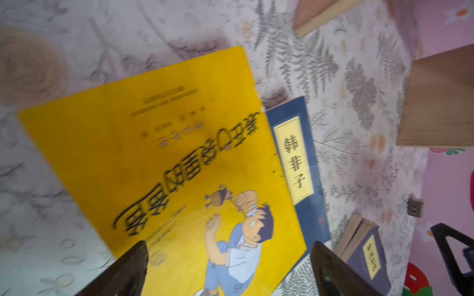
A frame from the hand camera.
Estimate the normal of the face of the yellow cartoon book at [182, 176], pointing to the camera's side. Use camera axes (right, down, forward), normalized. [0.51, 0.05, -0.86]
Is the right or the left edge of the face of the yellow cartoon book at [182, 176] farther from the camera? right
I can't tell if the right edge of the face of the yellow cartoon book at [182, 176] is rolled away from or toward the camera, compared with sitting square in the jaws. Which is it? away
